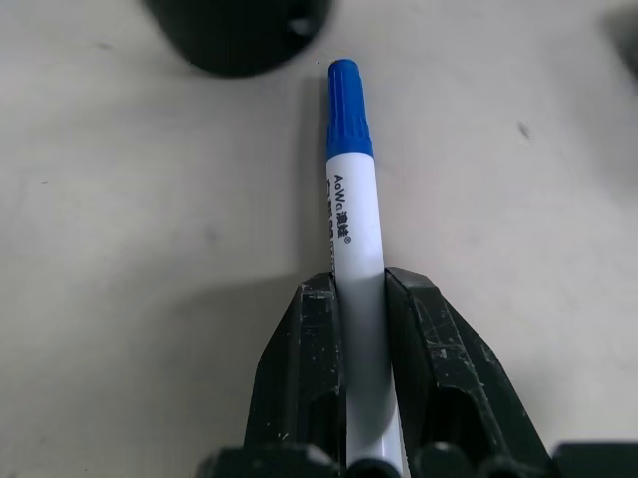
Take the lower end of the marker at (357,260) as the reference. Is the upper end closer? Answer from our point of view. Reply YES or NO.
NO
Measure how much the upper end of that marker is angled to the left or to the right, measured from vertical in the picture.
Left by 5°.
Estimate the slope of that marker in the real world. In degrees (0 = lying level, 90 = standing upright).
7°.
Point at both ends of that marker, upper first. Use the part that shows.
(339,60) and (377,473)
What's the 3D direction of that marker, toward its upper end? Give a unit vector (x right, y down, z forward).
x=-0.05, y=-0.93, z=0.36
